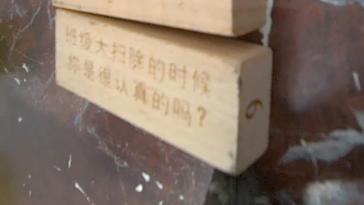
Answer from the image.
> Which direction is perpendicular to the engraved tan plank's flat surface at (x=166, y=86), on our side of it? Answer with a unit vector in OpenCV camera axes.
(-0.69, 0.28, -0.67)
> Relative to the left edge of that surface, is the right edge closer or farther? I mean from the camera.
Closer.
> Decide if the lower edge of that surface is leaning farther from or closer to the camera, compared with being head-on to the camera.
Farther from the camera.
